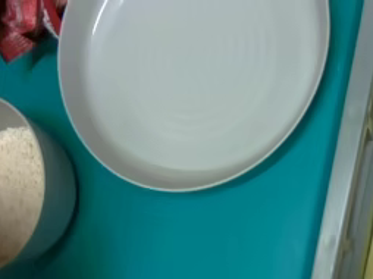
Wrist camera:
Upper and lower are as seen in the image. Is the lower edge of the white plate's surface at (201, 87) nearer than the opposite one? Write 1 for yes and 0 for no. 1
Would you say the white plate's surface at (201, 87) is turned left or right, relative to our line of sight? Left.
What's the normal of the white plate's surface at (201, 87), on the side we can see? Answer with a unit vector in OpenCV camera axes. x=-0.42, y=-0.21, z=-0.88
